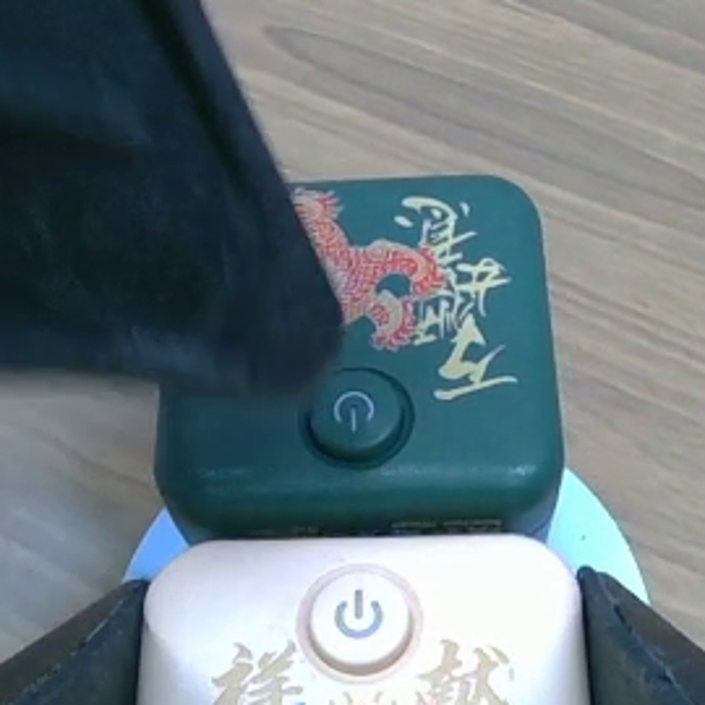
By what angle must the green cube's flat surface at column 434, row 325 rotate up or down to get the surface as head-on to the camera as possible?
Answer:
turn it 30° down
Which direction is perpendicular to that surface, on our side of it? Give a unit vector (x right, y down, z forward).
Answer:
x=-0.08, y=-0.48, z=-0.87
